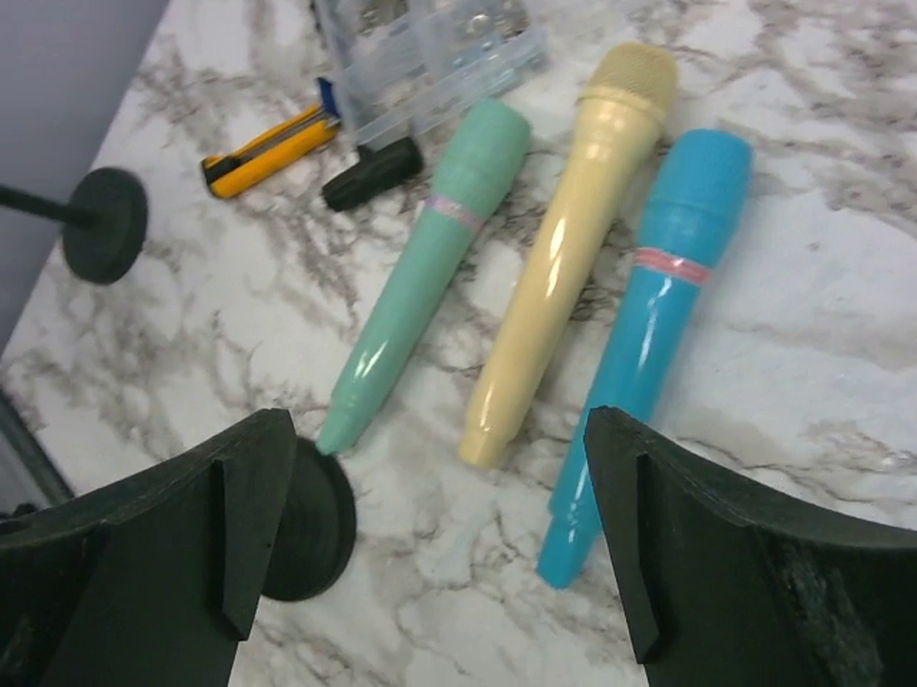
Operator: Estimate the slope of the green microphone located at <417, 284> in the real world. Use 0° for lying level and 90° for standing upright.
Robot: 4 deg
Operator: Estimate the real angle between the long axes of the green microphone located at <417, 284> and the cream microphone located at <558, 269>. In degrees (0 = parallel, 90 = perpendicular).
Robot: 7 deg
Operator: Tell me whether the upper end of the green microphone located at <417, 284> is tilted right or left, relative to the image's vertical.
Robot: right
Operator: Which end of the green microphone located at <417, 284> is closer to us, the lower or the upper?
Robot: the upper end
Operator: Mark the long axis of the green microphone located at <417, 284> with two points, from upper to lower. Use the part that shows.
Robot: <509, 107> and <328, 454>
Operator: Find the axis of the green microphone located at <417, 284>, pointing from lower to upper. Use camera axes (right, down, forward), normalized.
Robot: (0.47, -0.86, -0.19)
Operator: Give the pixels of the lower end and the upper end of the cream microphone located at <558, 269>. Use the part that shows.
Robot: <475, 465> and <651, 46>
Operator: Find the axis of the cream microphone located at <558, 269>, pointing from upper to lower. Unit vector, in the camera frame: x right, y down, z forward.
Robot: (-0.37, 0.92, 0.14)
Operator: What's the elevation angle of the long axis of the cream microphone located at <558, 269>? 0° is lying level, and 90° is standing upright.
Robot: 4 deg
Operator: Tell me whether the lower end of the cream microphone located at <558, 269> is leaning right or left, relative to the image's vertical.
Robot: left
